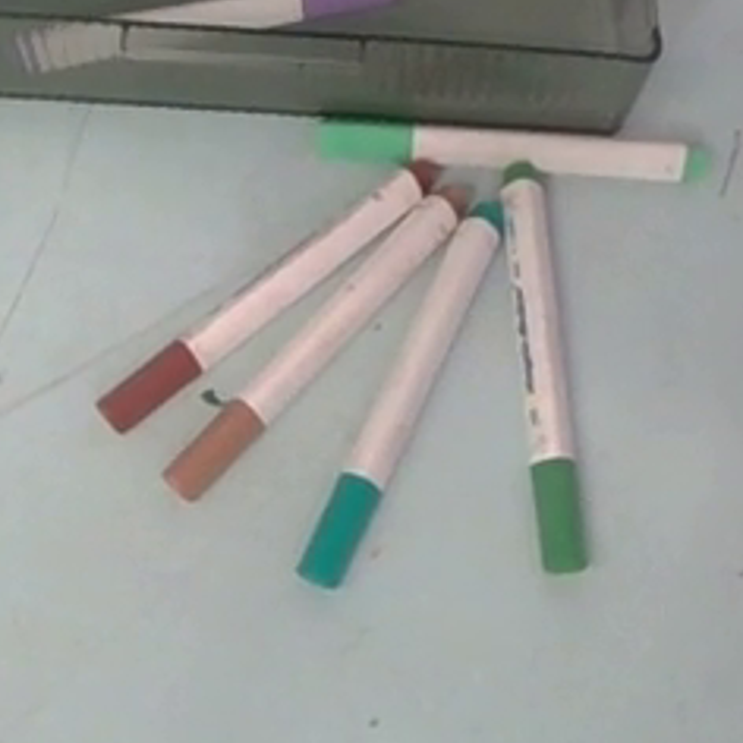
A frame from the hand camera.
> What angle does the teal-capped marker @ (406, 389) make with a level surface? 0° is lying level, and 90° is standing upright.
0 degrees
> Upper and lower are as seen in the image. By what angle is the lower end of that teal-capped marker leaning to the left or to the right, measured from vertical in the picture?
To the left by 25 degrees
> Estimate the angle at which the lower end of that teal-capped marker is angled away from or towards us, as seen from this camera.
Towards us by 16 degrees
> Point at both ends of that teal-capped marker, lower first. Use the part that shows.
(315, 583) and (493, 203)
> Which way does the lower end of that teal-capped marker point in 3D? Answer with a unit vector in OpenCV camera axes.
(-0.42, 0.87, -0.27)
